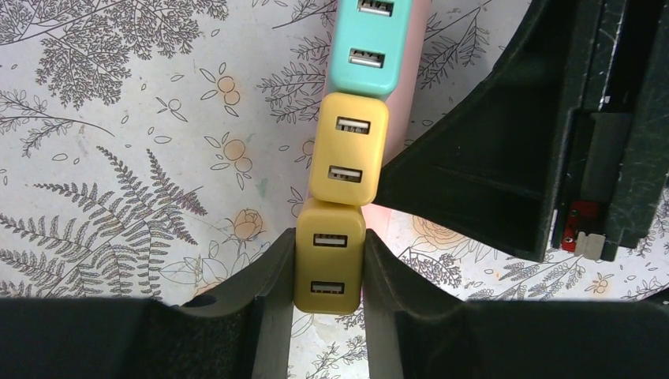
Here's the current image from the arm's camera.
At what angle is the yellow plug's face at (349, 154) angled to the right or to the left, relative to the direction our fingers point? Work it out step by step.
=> Normal (right, down, forward): (-0.05, 0.12, -0.99)
Fingers: (0.01, -0.76, 0.65)
Result: 3° left
